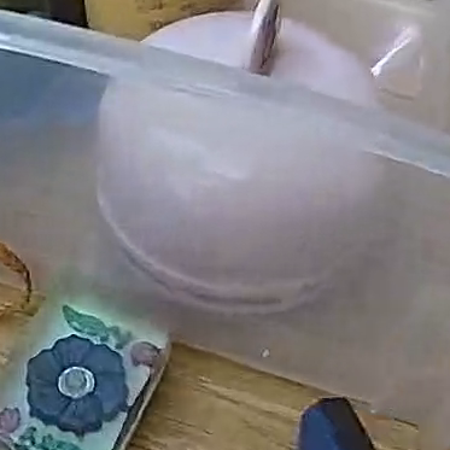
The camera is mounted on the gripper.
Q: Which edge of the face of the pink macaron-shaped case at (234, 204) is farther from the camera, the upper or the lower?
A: Lower
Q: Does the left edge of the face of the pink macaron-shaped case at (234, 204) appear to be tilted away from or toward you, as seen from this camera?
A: Away
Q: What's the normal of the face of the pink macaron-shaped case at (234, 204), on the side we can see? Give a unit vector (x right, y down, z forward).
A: [-0.31, 0.77, -0.56]
